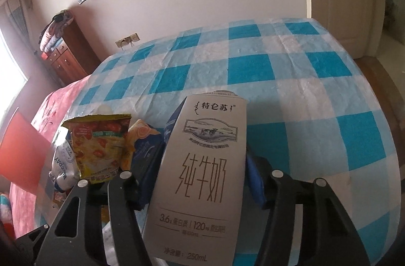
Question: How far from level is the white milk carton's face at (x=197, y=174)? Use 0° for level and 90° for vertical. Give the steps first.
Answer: Normal (right, down, forward): x=0.02, y=-0.56, z=-0.83
Up: x=-0.29, y=-0.48, z=-0.83
Result: 18 degrees

